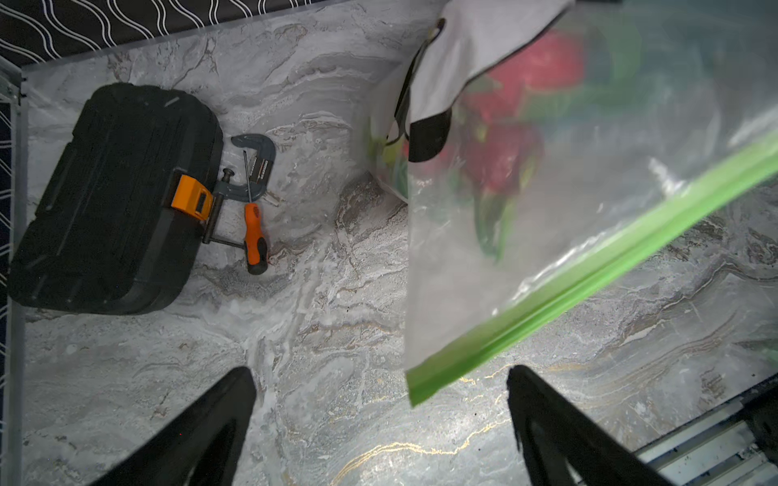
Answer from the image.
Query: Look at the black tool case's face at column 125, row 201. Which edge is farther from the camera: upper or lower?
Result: upper
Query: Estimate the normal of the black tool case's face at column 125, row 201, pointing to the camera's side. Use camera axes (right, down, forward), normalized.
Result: (0.07, -0.25, -0.97)
